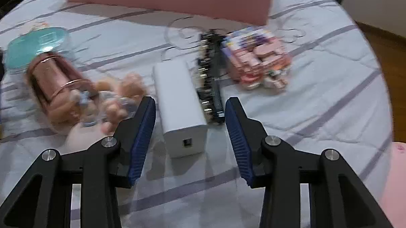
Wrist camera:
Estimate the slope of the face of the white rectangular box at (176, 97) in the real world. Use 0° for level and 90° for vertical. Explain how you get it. Normal (right, down, forward): x=-0.01, y=-0.52, z=-0.85
Up: x=0.03, y=-0.48, z=-0.88
Result: 3 degrees.
